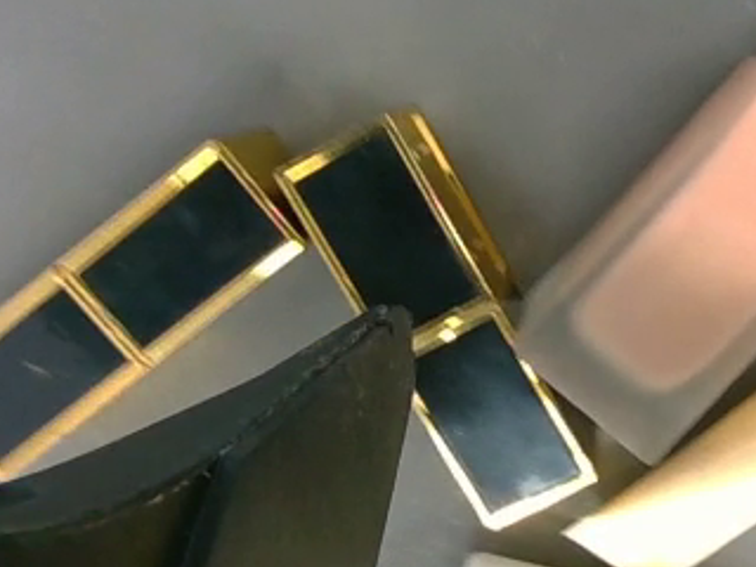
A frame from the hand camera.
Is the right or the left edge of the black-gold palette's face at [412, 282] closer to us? Right
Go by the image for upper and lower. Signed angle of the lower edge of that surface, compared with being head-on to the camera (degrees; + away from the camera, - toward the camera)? 15
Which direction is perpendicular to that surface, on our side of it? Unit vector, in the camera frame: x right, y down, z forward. [-0.24, 0.26, -0.94]
